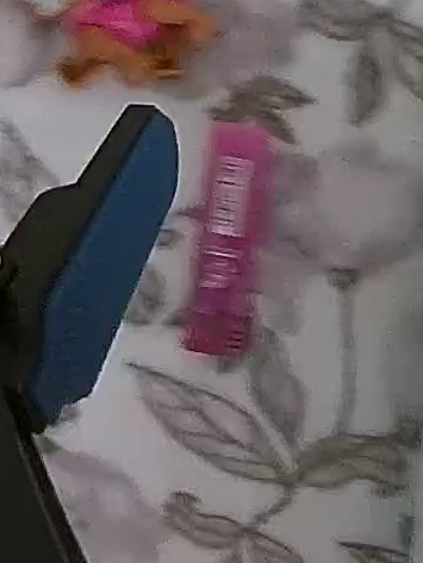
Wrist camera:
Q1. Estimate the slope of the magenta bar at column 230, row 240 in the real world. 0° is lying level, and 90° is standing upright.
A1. 2 degrees

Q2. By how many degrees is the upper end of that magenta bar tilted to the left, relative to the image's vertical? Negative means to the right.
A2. -6

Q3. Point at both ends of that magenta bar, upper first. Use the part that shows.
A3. column 244, row 121 and column 218, row 357

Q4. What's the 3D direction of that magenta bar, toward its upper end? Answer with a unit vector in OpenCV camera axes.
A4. (0.13, -0.99, -0.04)

